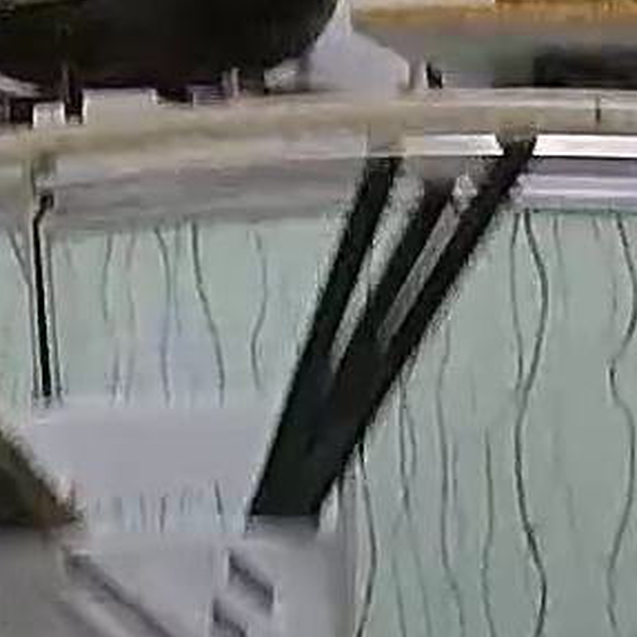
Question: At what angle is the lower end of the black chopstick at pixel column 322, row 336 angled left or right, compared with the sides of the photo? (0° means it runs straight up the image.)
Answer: Left by 18 degrees.

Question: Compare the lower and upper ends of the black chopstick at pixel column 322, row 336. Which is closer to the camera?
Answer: Upper.

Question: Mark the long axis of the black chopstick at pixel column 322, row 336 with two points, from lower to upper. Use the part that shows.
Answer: column 262, row 520 and column 384, row 155

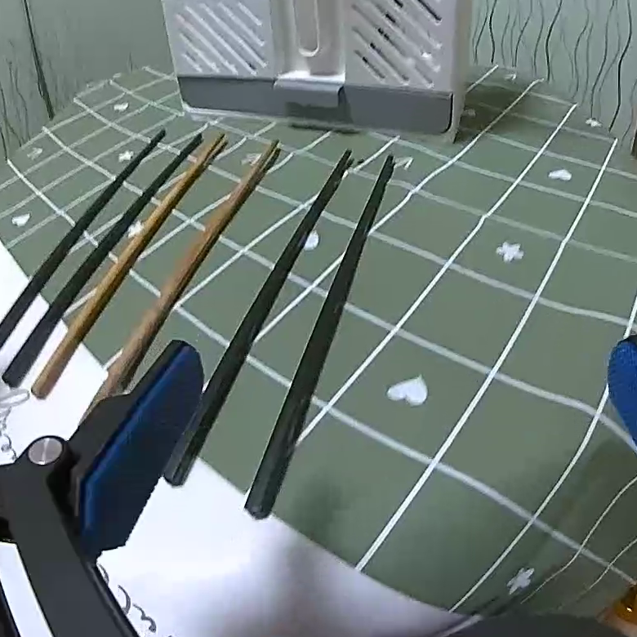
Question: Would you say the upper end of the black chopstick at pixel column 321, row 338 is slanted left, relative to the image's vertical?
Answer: No.

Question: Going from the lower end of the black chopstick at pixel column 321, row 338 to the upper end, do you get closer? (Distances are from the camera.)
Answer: No.

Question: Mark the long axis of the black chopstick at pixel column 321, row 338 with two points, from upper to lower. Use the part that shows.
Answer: column 391, row 155 and column 256, row 518

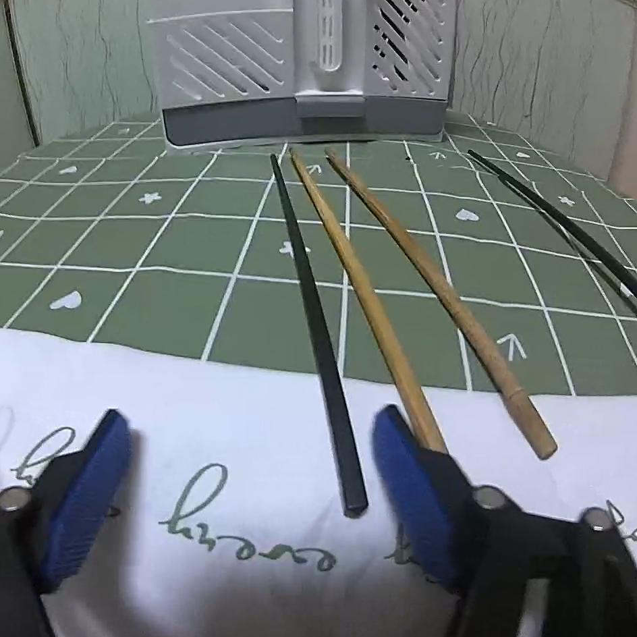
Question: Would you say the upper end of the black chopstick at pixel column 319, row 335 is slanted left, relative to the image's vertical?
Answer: Yes.

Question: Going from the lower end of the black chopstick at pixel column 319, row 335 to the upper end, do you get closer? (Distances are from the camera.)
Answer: No.

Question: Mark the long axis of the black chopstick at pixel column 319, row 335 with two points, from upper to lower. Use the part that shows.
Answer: column 272, row 155 and column 357, row 518

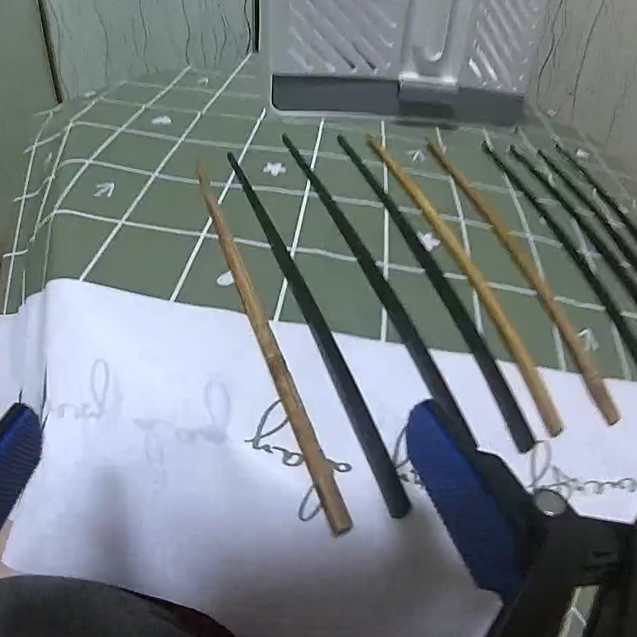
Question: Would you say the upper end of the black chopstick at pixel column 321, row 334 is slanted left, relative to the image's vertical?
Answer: Yes.

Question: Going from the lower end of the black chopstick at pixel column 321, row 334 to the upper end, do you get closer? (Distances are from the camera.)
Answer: No.

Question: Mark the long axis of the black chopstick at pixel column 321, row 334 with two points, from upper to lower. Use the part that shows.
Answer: column 230, row 155 and column 403, row 517

